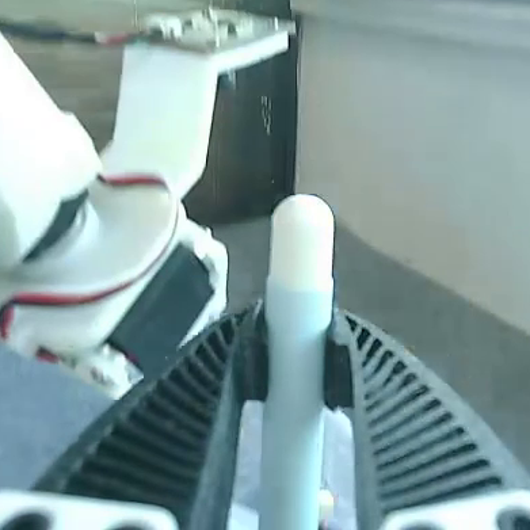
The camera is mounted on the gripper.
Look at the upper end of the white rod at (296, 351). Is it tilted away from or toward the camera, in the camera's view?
Toward.

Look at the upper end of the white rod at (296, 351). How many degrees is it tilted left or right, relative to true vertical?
0 degrees.

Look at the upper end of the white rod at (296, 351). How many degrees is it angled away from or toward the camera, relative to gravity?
Away by 12 degrees.

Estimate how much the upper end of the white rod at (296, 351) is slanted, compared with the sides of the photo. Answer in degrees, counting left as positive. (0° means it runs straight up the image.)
-3

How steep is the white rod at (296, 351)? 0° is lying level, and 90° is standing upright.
78 degrees.

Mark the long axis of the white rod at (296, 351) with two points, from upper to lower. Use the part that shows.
(305, 195) and (286, 529)

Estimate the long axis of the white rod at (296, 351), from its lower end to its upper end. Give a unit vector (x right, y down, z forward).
[0.04, -0.96, -0.27]

